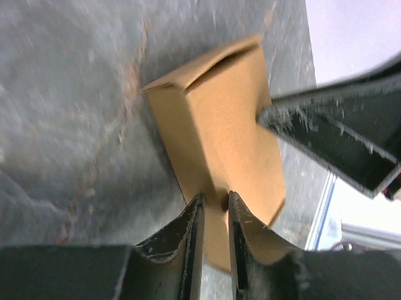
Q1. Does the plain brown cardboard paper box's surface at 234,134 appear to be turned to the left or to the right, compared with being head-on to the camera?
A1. Right

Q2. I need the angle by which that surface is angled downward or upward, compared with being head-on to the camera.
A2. Down by 7 degrees

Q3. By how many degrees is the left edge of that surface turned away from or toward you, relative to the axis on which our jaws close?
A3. Toward by 55 degrees

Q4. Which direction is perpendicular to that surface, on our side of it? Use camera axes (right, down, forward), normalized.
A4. (0.77, 0.09, -0.63)

